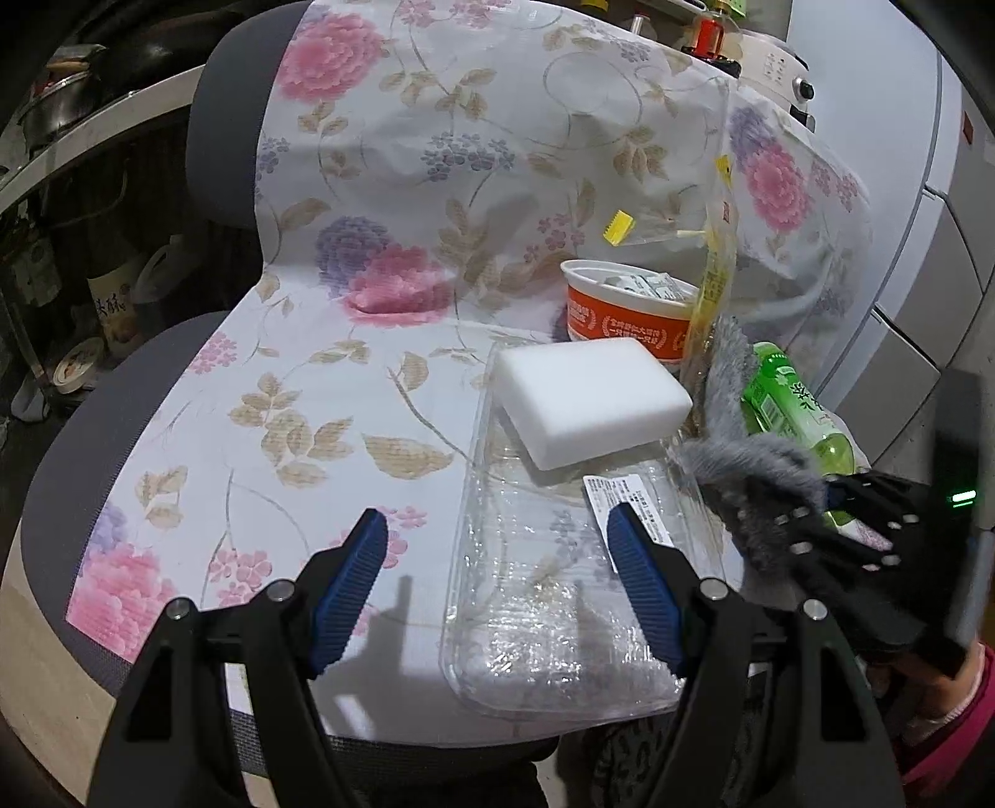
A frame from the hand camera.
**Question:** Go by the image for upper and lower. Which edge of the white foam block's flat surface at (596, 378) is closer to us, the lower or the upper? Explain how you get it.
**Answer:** Normal (right, down, forward): x=0.13, y=-0.66, z=-0.74
Result: the lower edge

